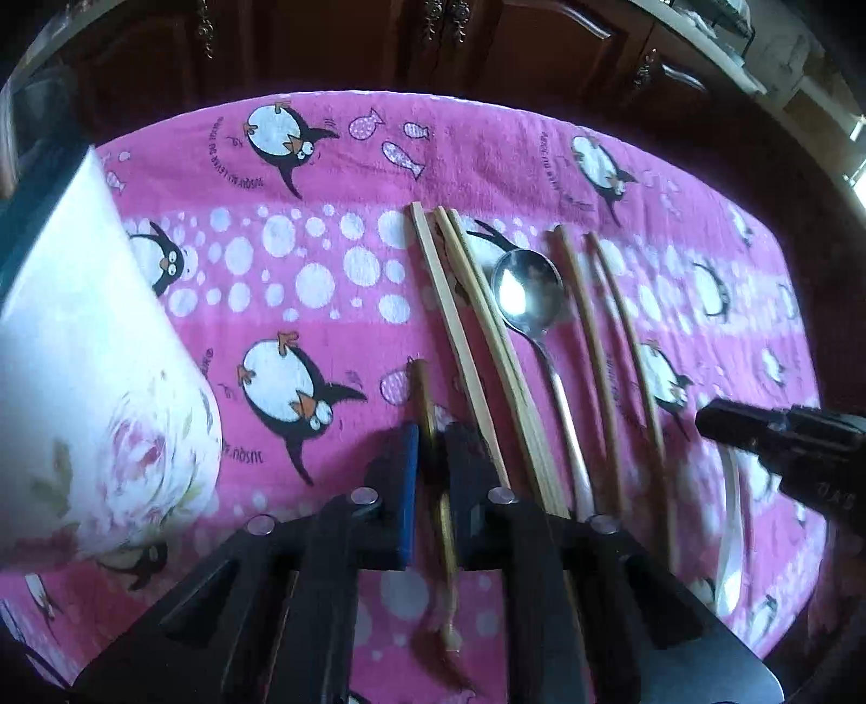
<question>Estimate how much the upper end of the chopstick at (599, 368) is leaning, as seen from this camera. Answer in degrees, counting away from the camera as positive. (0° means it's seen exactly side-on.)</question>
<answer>17</answer>
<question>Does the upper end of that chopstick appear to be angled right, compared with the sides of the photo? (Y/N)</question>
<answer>N</answer>
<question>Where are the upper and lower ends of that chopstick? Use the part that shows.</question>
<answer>(559, 225) and (617, 514)</answer>
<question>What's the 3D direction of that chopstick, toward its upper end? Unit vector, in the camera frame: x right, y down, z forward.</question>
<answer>(-0.05, -0.93, 0.36)</answer>
